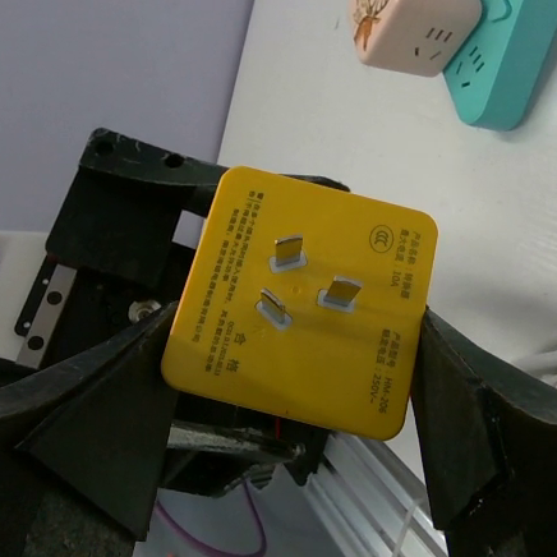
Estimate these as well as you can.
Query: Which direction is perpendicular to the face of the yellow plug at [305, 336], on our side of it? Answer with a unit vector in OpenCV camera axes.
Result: (-0.01, -0.22, -0.97)
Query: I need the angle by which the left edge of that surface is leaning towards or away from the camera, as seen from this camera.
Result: 3° towards
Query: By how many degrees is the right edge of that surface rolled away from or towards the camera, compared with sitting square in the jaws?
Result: 4° away
